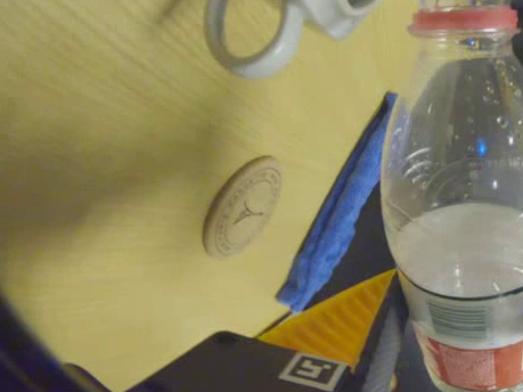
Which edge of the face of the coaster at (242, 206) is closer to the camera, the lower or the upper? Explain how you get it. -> Normal (right, down, forward): [0.77, 0.49, -0.41]
Result: upper
